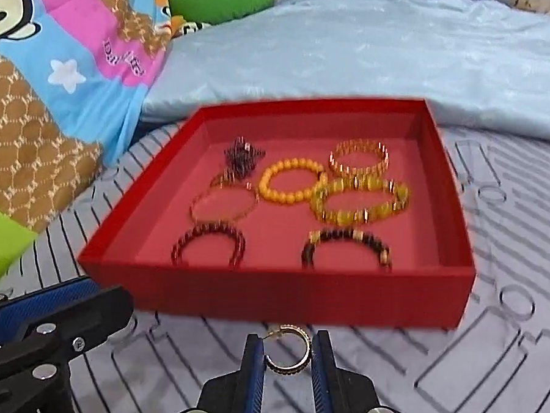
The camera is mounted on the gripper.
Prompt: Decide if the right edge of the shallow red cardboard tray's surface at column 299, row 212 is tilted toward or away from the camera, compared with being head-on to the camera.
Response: toward

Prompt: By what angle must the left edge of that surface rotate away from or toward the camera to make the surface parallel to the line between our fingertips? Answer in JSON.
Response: {"turn": "toward", "degrees": 8}

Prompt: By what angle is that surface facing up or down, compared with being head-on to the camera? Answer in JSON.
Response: {"direction": "up", "degrees": 52}

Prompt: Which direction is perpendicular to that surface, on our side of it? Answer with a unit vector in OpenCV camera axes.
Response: x=-0.15, y=-0.79, z=-0.59

